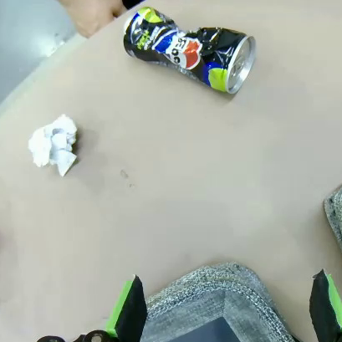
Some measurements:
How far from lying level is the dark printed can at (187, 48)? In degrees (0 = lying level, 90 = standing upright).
2 degrees
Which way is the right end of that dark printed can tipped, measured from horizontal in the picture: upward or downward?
down
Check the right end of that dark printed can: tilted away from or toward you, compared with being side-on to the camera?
toward
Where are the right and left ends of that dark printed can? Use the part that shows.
(248, 73) and (124, 27)
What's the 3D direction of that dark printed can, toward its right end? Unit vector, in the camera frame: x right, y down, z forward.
[0.79, 0.47, -0.39]
